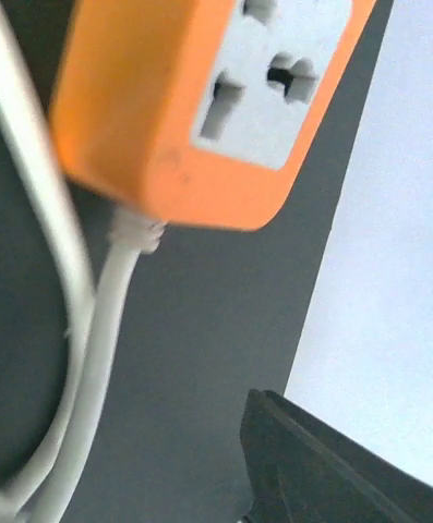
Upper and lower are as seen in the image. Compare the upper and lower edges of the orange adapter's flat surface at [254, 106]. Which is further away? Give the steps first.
Normal (right, down, forward): [0.69, 0.47, -0.55]
Result: Lower.
